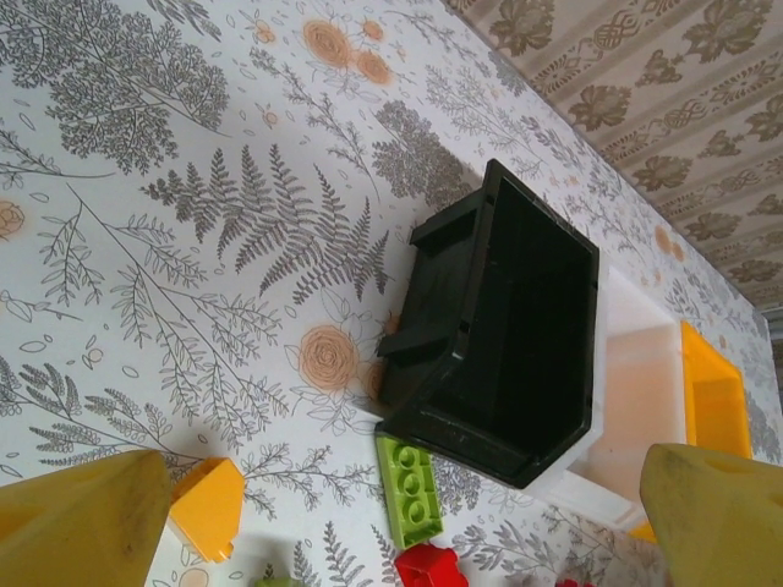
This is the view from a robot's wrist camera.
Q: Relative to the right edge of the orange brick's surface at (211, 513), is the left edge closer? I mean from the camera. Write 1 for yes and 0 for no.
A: 1
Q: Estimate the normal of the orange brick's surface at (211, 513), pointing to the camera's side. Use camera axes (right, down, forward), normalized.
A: x=0.56, y=-0.26, z=-0.79
